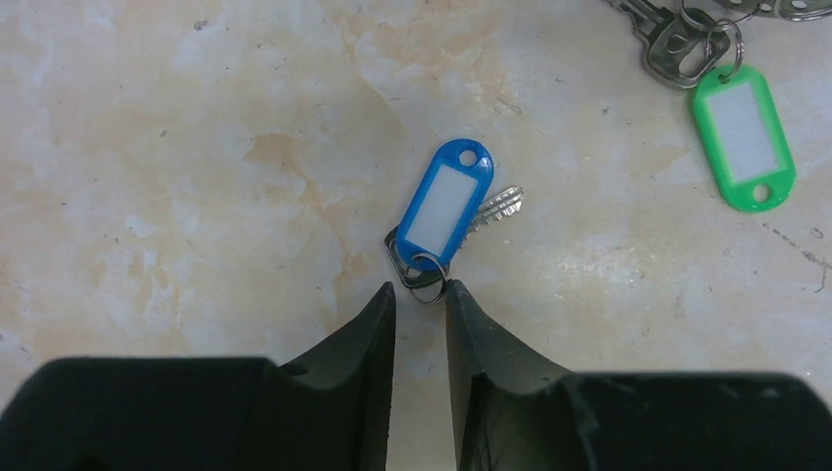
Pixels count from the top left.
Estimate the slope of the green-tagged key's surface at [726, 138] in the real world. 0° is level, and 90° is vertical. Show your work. Normal (right, down, forward): [-0.14, 0.09, -0.99]
Up: [-0.16, 0.04, -0.99]
Result: 3 degrees
